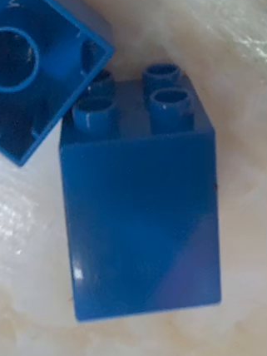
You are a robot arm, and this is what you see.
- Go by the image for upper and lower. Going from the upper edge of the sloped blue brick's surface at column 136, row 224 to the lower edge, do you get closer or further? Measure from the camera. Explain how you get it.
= Normal (right, down, forward): [0.08, 0.48, -0.87]
Result: further
